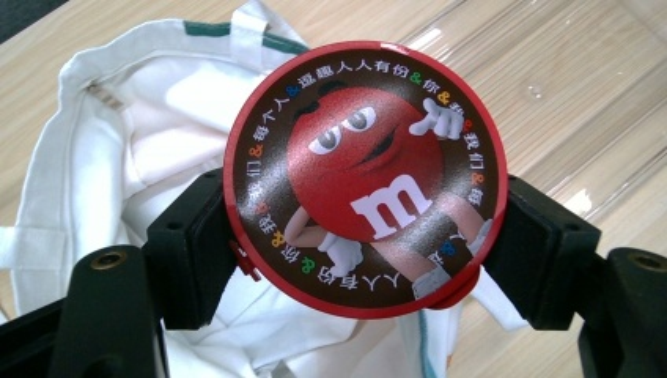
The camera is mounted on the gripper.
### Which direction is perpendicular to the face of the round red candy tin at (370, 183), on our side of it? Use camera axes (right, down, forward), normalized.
(0.00, -0.11, -0.99)

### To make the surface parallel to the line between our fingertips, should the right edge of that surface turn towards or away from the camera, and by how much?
0°.

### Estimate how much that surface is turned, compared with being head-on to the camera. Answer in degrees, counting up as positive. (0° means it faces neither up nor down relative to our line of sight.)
7

